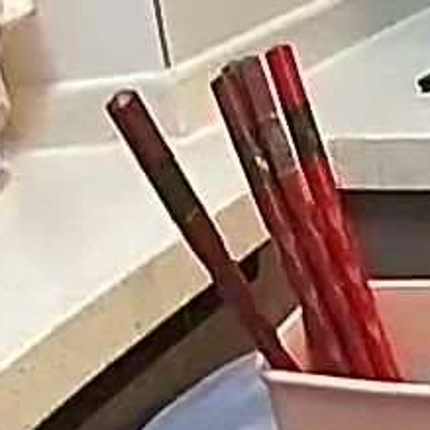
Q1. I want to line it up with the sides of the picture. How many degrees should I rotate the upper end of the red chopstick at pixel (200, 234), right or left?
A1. turn it 31 degrees right

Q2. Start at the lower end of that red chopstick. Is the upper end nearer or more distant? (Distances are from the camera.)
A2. nearer

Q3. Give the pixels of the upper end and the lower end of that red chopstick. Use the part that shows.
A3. (116, 92) and (288, 374)

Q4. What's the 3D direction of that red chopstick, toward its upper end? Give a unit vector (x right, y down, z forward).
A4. [-0.44, -0.72, -0.54]

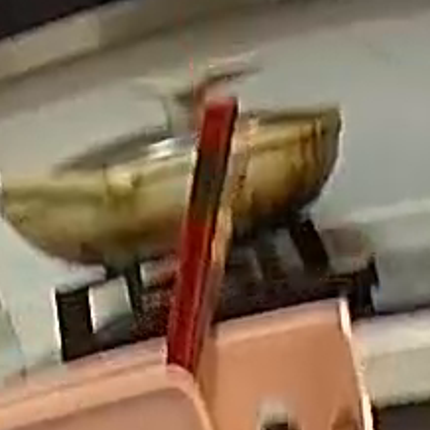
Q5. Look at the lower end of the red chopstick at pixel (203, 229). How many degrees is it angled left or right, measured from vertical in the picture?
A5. 8 degrees left

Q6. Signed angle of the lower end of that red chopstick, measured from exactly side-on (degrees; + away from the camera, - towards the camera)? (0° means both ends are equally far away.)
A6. 14

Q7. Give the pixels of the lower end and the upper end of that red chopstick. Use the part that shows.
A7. (184, 370) and (224, 89)

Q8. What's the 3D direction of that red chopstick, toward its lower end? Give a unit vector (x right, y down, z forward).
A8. [-0.13, 0.96, 0.23]

